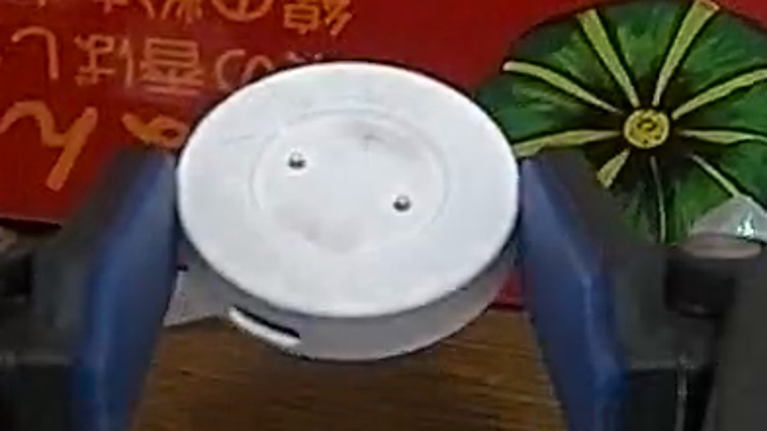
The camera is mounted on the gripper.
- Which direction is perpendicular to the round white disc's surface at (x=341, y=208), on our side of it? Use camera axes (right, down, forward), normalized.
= (0.00, -0.61, -0.79)
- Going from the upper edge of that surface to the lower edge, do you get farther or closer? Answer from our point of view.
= closer
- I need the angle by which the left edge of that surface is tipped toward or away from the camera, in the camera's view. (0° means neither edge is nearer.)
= 1 degree away from the camera
